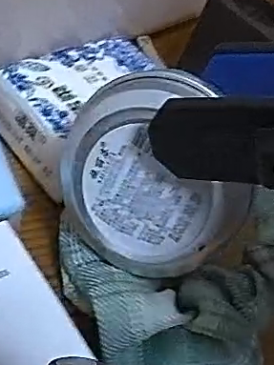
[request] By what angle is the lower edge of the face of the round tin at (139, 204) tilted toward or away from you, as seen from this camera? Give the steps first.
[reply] Normal (right, down, forward): x=-0.15, y=0.10, z=-0.98
Result: away by 7°
